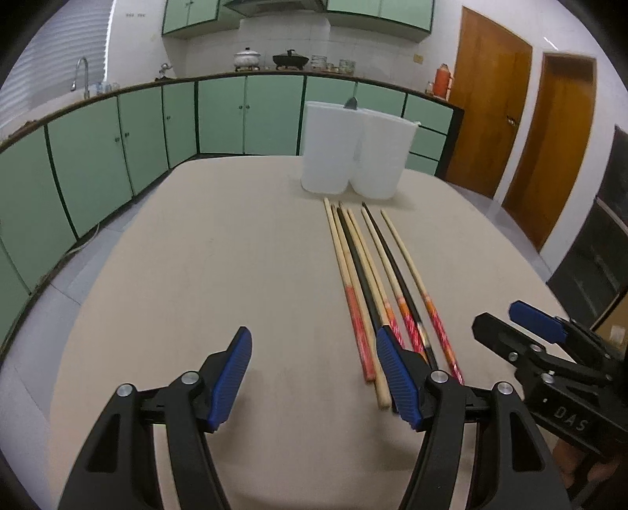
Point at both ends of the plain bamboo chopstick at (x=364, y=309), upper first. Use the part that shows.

(x=336, y=209) and (x=386, y=408)

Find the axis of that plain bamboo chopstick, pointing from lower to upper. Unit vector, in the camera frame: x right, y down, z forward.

[-0.07, -0.64, 0.77]

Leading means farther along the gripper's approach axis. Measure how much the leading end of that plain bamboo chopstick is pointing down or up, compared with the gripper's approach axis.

27° up.

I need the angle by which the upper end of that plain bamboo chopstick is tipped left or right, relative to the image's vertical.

14° left.

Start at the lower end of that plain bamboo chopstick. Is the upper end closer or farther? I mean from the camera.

Farther.

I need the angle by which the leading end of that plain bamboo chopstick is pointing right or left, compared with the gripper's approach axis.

4° left.

